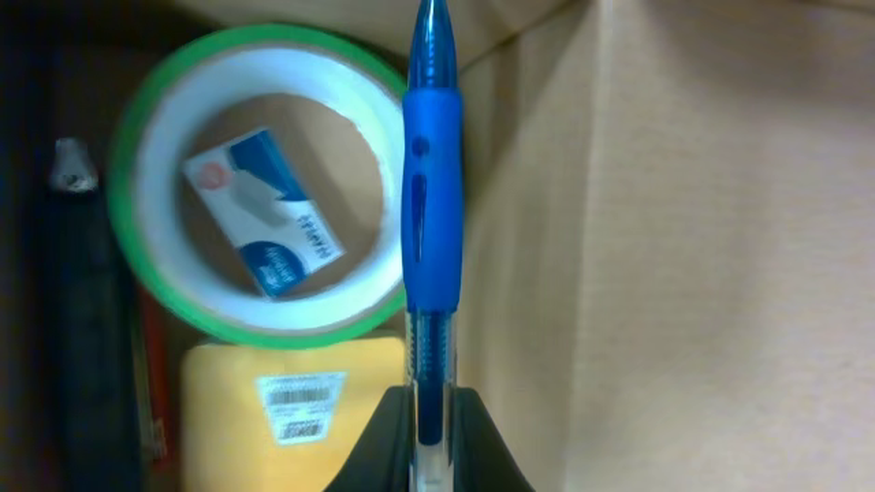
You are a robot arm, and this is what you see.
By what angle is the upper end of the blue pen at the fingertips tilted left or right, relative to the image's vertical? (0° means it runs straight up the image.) 0 degrees
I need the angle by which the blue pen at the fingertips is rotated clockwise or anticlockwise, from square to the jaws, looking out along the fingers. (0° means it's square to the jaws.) 0 degrees
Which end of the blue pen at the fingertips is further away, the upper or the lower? lower
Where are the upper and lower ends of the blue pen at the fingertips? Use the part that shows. (433, 0) and (432, 491)
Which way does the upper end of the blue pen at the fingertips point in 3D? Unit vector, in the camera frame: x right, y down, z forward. (0.00, -0.98, -0.19)
